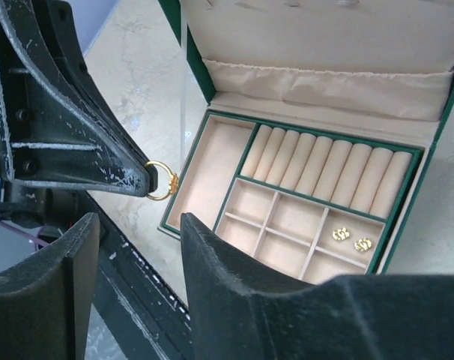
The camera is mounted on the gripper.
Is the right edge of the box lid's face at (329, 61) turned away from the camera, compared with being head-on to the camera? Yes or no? no
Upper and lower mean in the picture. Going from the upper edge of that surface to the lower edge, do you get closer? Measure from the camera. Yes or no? no
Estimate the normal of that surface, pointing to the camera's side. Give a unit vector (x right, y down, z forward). [-0.45, 0.80, -0.39]
